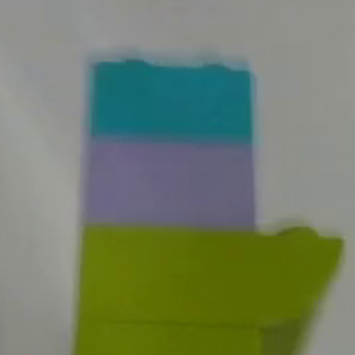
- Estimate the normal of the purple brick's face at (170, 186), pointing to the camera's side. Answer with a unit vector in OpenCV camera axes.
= (0.03, -0.63, -0.77)
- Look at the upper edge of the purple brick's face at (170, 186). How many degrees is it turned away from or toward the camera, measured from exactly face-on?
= away by 39 deg
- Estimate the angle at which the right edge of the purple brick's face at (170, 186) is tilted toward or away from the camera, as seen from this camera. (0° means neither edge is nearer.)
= away by 2 deg
